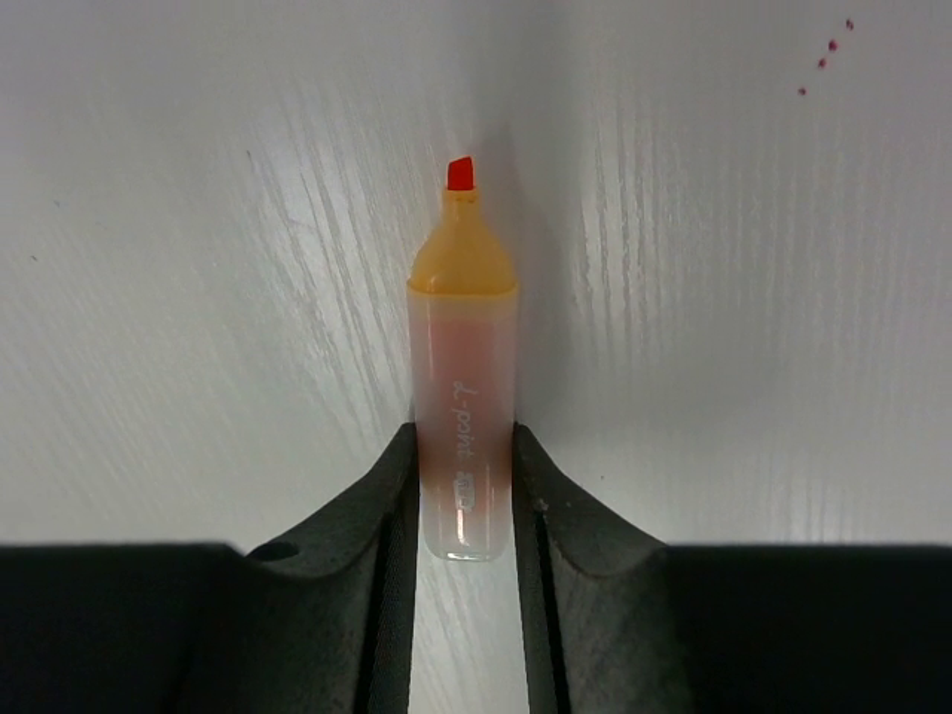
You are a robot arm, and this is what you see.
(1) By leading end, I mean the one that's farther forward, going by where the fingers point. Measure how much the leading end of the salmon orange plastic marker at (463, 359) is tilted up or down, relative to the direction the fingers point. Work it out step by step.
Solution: Ends: upper (461, 158); lower (466, 560)
Axis, lower to upper (right, down, forward): x=0.00, y=-0.91, z=-0.42
Fingers: x=-0.01, y=-0.76, z=0.65
Result: Up by 65 degrees.
